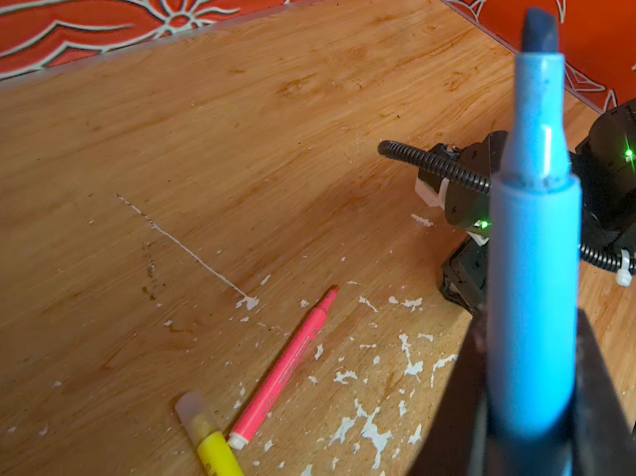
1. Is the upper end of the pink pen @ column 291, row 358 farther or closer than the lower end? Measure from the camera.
Farther.
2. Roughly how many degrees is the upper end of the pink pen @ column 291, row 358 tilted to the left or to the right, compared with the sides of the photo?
33° right.
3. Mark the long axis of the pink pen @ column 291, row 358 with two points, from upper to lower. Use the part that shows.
column 337, row 285 and column 232, row 448
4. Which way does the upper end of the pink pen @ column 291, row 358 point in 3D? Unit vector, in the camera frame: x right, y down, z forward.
(0.54, -0.74, 0.40)
